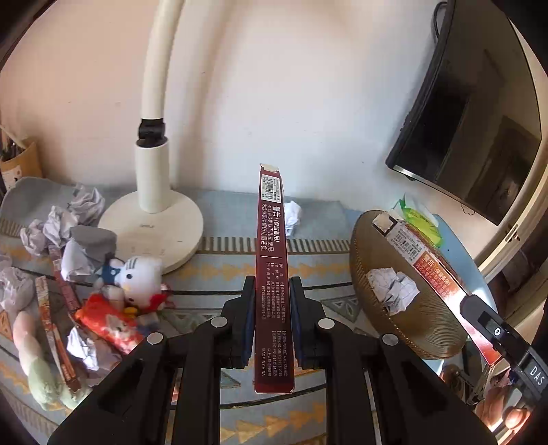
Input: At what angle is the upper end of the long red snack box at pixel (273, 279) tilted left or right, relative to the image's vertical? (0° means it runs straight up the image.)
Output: 1° left
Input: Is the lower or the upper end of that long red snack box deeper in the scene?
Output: Upper
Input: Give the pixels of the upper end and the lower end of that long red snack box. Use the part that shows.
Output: (270, 164) and (275, 393)
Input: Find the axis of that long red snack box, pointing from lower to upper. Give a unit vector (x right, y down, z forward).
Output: (-0.02, -0.76, 0.65)
